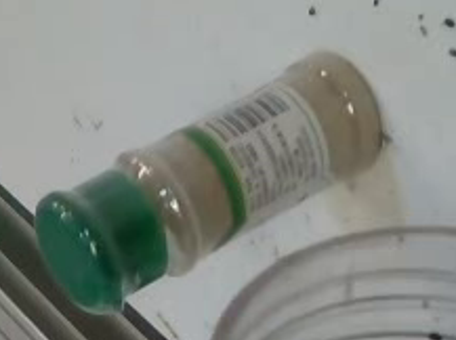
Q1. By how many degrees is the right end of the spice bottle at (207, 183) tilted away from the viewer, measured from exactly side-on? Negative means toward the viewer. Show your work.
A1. Ends: right (369, 88); left (52, 272)
Axis, left to right (right, down, forward): [0.74, -0.42, 0.52]
Result: 31

